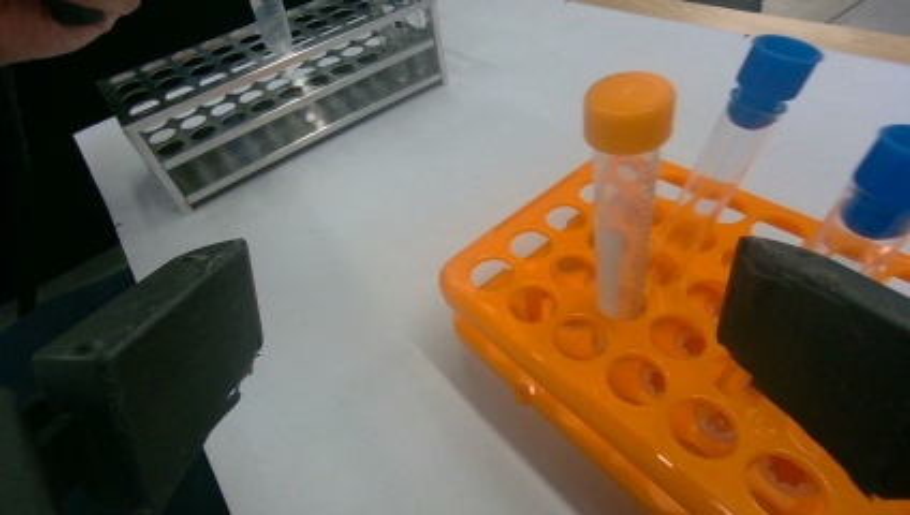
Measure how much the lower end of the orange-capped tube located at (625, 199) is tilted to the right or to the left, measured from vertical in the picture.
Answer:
left by 2 degrees
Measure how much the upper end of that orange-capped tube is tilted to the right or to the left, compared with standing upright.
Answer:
left by 4 degrees
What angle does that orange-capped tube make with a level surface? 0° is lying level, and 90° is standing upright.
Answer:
84 degrees
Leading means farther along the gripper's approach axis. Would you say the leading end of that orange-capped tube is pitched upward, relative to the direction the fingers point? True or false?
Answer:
false
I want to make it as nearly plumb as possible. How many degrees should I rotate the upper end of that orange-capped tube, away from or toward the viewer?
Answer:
turn it away from the viewer by 4 degrees
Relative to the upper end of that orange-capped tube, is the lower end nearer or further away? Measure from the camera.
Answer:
further away
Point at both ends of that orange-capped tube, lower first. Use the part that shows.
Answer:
(620, 319) and (630, 72)
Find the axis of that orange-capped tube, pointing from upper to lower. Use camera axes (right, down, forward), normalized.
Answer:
x=0.23, y=0.65, z=0.73
